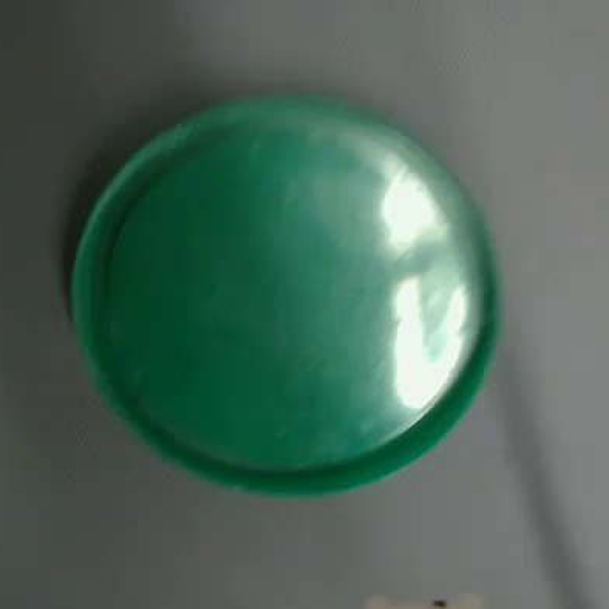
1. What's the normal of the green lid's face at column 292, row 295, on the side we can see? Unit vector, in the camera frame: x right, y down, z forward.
x=-0.01, y=0.28, z=-0.96
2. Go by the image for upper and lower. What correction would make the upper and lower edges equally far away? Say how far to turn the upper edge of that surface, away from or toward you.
turn it away from me by 16 degrees
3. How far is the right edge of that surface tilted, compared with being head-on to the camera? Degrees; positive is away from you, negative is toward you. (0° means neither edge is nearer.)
-2
